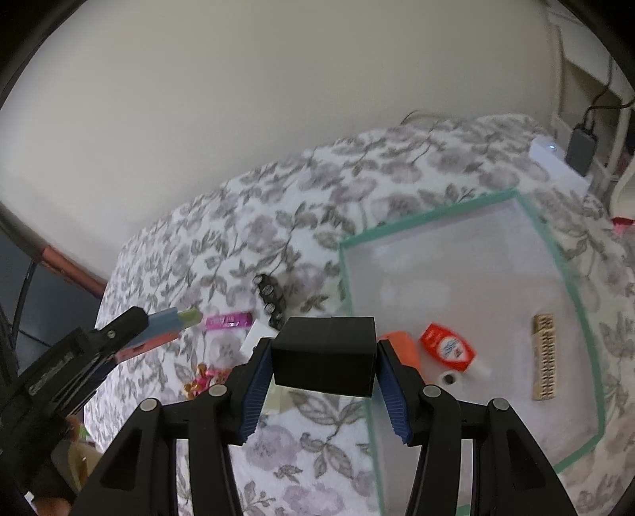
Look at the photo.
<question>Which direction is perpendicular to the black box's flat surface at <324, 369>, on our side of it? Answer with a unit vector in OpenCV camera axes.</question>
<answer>x=-0.24, y=0.14, z=-0.96</answer>
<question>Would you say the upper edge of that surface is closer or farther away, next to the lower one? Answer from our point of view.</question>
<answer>Closer.</answer>
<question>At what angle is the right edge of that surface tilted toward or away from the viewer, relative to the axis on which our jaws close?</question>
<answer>Toward the viewer by 13 deg.</answer>
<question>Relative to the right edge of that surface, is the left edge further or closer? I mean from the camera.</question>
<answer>Further.</answer>
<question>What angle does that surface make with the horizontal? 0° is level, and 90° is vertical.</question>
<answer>40 deg.</answer>
